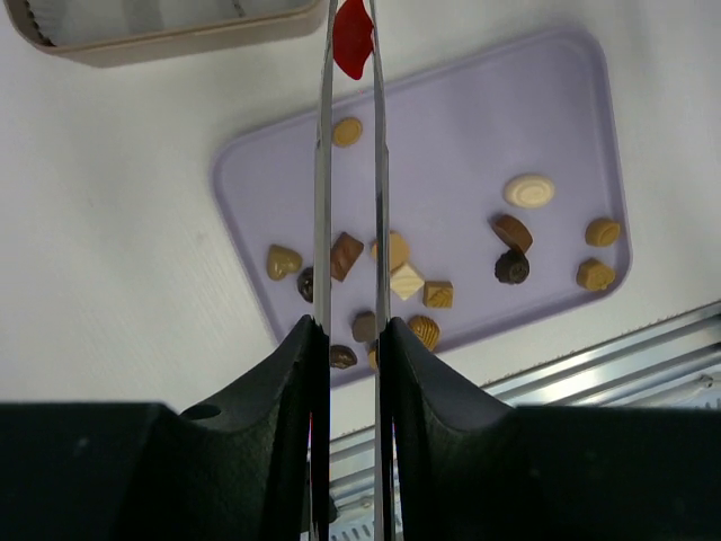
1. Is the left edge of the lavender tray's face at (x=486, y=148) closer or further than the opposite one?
closer
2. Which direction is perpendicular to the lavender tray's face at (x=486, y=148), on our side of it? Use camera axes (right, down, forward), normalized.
[0.07, 0.29, -0.96]
